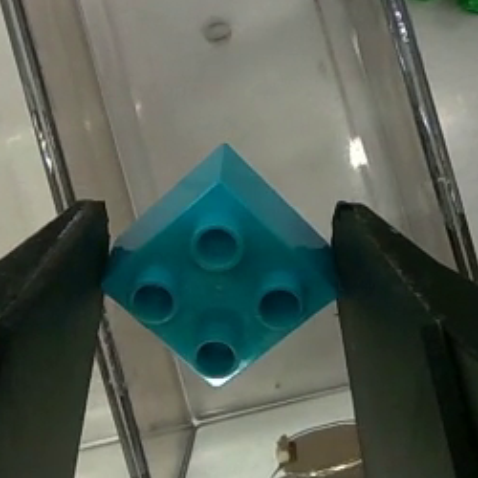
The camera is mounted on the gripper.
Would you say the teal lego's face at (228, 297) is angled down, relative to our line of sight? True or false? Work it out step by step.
Normal (right, down, forward): x=-0.04, y=0.36, z=-0.93
Result: True
